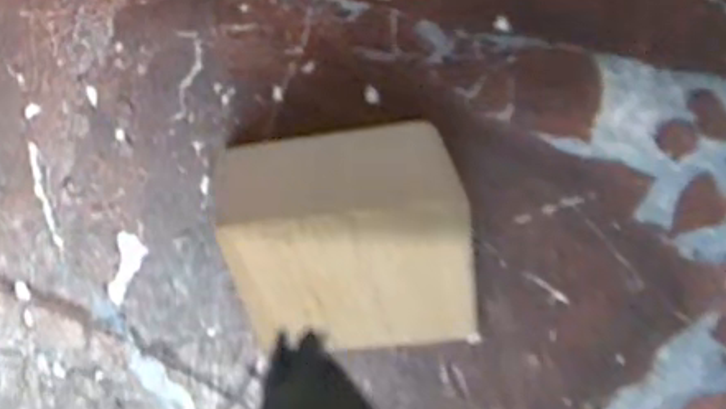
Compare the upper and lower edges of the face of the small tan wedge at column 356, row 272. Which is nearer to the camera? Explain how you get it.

Normal (right, down, forward): [0.15, 0.89, -0.43]
Result: the upper edge

